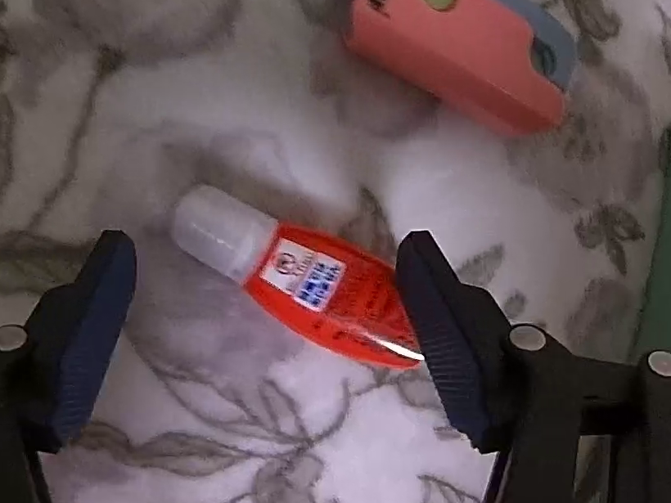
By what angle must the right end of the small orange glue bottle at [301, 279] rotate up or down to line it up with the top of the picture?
Turn it 33° up

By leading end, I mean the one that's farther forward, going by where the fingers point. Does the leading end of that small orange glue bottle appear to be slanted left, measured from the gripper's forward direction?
Yes

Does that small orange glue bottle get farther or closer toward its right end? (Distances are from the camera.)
Farther

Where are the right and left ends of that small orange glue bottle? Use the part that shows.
[424, 355] and [181, 197]

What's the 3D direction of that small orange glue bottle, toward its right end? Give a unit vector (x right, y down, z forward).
[0.82, 0.55, 0.16]

